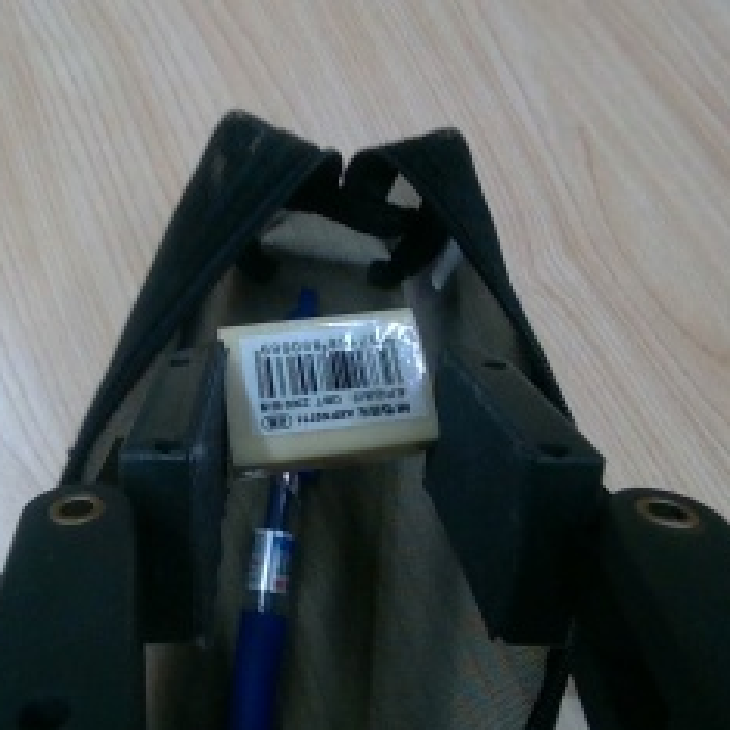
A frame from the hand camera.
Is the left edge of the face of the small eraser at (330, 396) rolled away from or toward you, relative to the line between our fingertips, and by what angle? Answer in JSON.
{"direction": "toward", "degrees": 3}
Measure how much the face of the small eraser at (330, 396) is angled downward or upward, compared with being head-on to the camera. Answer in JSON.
{"direction": "up", "degrees": 13}
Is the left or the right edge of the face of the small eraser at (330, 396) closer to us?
left
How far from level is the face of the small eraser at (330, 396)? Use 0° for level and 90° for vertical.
6 degrees
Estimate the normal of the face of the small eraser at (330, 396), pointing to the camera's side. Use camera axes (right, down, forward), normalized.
[0.19, -0.27, -0.94]
